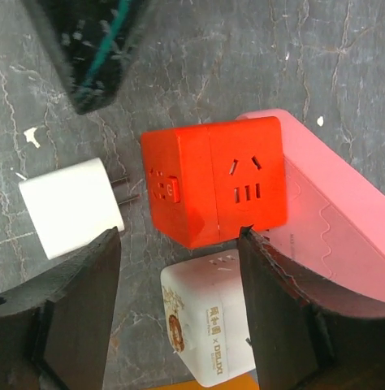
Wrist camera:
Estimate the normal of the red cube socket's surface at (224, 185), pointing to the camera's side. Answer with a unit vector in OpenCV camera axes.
x=0.42, y=0.12, z=-0.90
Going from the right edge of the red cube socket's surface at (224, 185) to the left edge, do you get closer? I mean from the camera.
yep
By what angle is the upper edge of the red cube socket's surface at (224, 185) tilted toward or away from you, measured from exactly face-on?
toward by 6°
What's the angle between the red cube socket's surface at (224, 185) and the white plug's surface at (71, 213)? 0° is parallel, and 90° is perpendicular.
3°
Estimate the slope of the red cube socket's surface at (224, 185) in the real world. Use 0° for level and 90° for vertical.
0°
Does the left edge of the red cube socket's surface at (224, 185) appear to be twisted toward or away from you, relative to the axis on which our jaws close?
toward
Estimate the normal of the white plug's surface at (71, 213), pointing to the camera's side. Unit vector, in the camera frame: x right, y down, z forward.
x=0.42, y=0.07, z=-0.91
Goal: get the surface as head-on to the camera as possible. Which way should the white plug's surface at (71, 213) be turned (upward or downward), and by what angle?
turn it up by 7°
